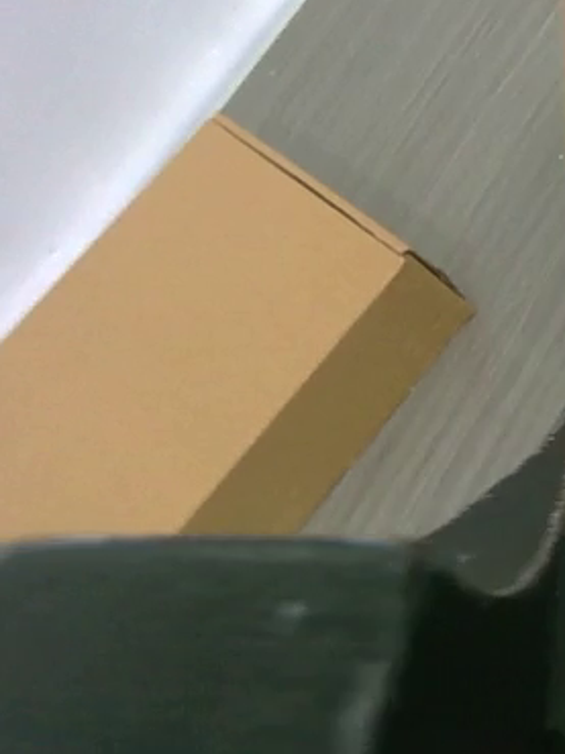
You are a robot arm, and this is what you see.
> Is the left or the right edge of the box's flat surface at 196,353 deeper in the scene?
Left
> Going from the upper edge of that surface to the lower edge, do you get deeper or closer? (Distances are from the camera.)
Closer
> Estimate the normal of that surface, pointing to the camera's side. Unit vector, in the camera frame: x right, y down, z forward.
[-0.59, -0.35, -0.73]
